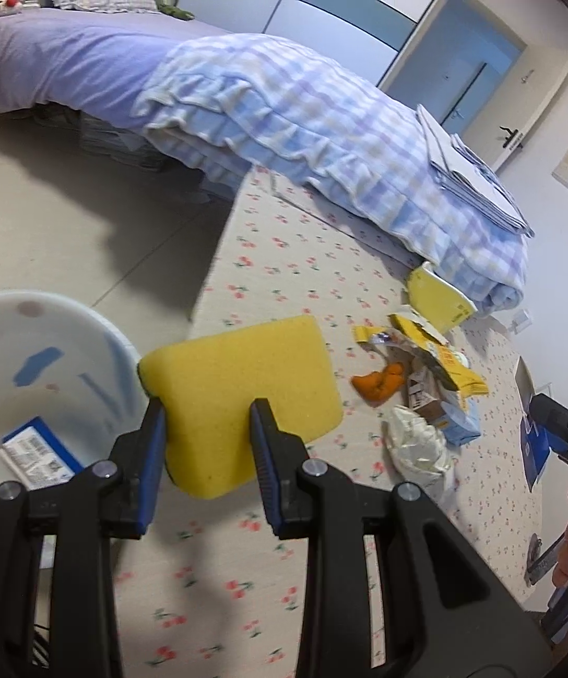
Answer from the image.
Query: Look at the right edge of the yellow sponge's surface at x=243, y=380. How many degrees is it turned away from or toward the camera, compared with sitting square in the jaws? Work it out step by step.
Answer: Normal (right, down, forward): x=0.55, y=-0.35, z=-0.76
Line between the fingertips: x=0.97, y=0.00, z=0.25
Result: 20 deg away from the camera
